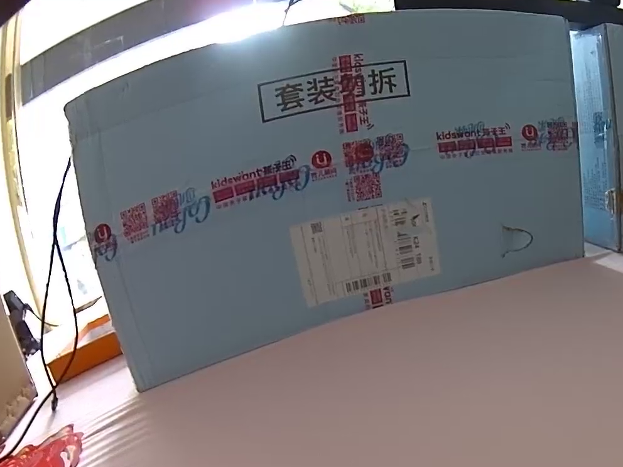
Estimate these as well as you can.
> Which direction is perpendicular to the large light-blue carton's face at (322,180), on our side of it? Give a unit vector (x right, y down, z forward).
(0.10, 0.07, -0.99)
